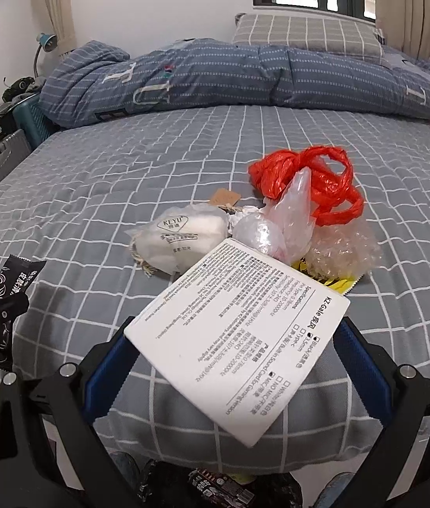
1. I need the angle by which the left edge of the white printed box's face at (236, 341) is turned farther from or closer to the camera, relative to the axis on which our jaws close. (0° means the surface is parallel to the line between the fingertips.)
Farther by 2 degrees.
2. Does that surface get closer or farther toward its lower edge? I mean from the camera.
Closer.
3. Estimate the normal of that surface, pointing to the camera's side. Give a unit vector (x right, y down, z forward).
(-0.11, -0.66, -0.74)
